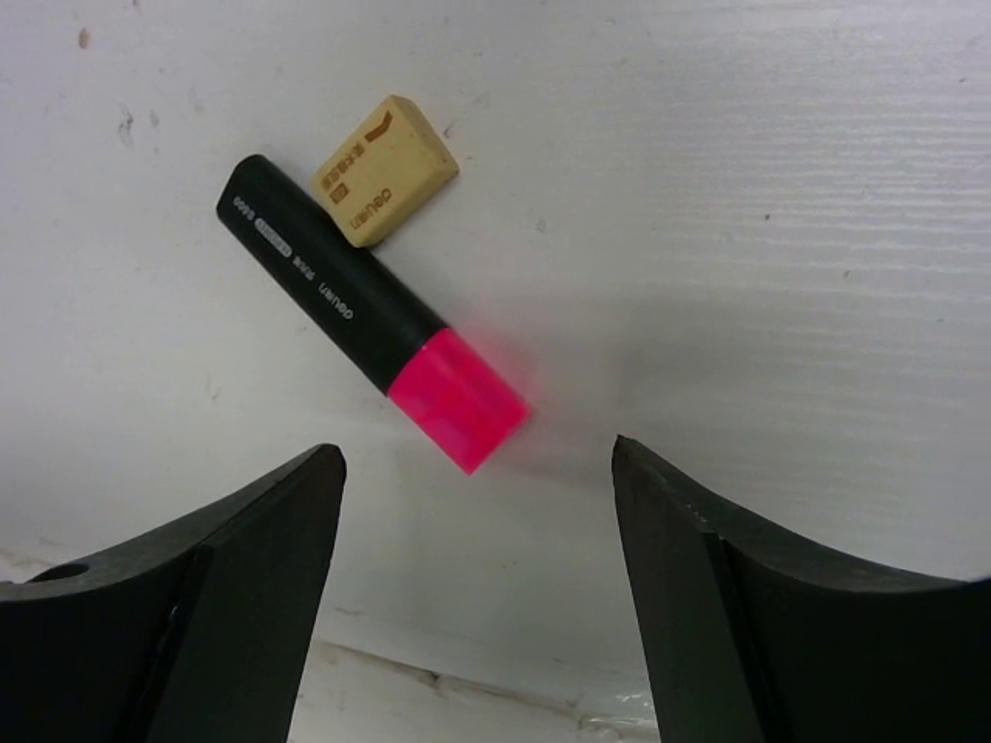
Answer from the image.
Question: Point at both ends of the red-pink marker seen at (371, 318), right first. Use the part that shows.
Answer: (501, 445) and (227, 175)

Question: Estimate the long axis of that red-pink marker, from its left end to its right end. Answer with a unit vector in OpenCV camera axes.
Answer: (0.72, 0.69, -0.11)

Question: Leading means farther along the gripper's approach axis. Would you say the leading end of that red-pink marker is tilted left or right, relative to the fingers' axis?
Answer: left

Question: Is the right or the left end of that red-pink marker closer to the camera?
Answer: the right end

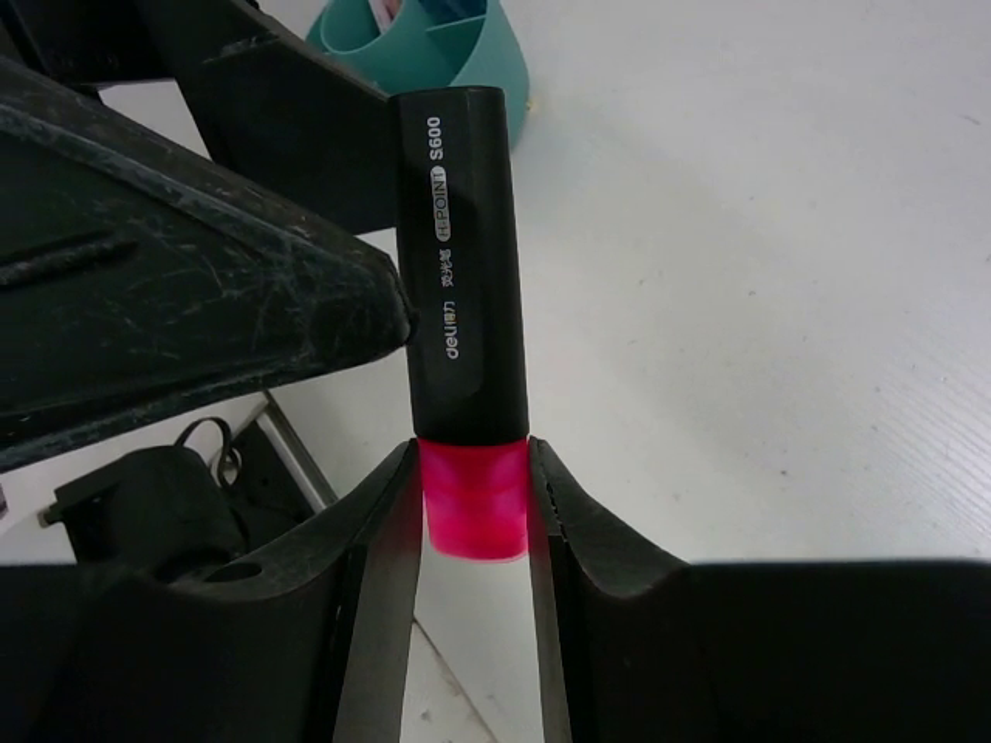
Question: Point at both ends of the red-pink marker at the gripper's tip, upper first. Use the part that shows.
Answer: (446, 88) and (479, 562)

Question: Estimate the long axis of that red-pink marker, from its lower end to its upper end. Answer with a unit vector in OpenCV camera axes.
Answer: (-0.05, -0.96, -0.29)

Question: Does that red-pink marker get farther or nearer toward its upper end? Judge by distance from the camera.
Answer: nearer

